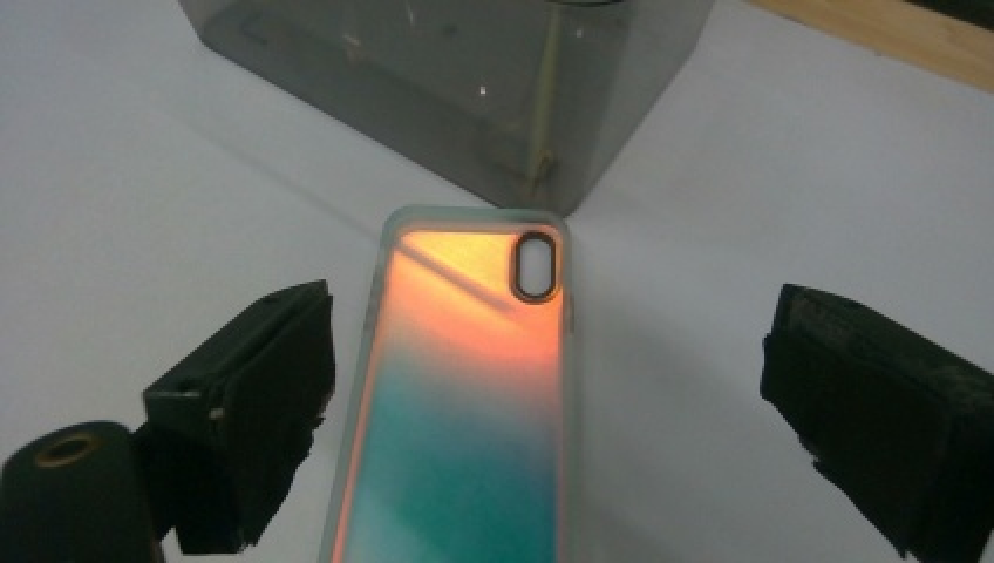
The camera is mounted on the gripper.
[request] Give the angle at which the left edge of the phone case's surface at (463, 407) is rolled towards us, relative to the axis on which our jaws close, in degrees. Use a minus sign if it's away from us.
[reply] 1
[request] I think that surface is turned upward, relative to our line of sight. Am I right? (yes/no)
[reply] yes
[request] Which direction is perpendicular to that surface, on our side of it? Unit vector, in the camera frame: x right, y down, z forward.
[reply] [0.03, -0.47, -0.88]
